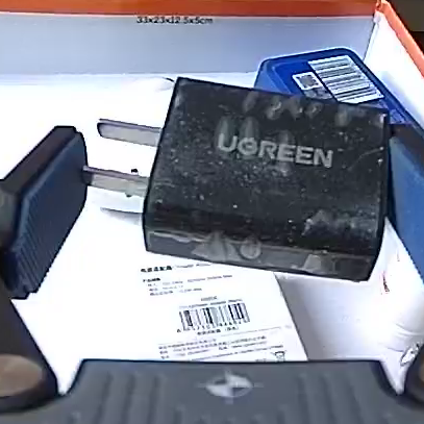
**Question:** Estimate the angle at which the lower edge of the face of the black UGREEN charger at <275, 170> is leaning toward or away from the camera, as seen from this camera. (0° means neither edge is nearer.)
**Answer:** 31 degrees toward

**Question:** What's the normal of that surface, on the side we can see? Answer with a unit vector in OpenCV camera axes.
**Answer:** (0.00, -0.47, -0.88)

